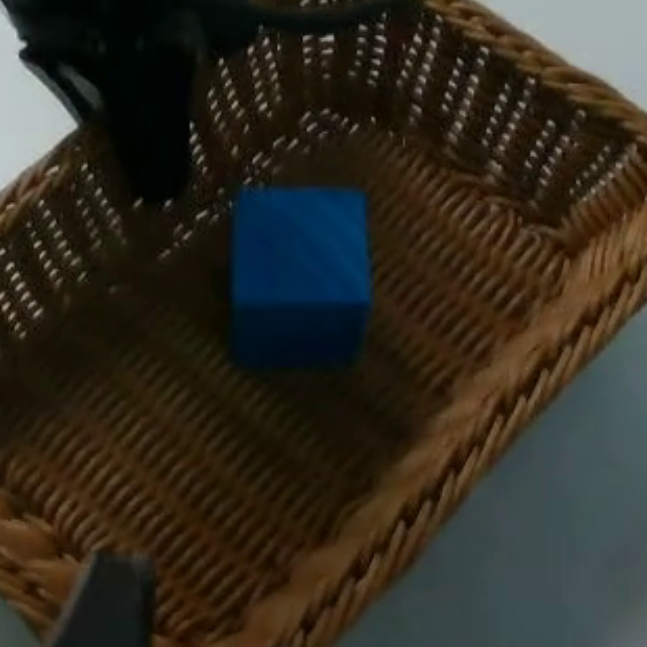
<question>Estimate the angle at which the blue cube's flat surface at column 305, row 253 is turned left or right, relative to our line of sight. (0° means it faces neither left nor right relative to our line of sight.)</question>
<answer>6 degrees right</answer>
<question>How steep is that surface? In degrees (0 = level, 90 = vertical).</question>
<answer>1 degree</answer>
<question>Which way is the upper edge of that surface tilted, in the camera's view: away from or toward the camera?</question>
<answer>away</answer>
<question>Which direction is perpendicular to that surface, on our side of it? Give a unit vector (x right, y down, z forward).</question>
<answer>x=0.10, y=-0.50, z=-0.86</answer>
